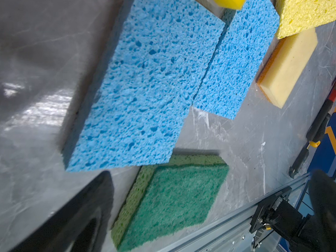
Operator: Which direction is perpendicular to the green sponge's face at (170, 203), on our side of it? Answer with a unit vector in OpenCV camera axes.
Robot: [0.55, 0.50, -0.67]
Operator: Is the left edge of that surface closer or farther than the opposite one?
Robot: Closer.
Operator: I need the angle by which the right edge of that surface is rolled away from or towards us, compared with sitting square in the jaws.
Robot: Away from us by 43 degrees.
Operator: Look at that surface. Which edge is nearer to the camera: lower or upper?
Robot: The upper edge.
